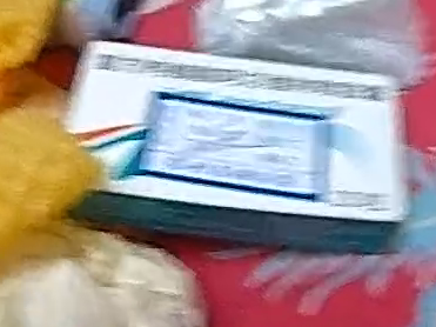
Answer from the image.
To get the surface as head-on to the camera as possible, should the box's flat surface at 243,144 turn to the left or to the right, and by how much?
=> turn it left by 7 degrees
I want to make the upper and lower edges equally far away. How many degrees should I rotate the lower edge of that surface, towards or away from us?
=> turn it away from us by 34 degrees
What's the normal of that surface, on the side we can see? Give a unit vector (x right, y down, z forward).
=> [0.08, -0.54, -0.84]
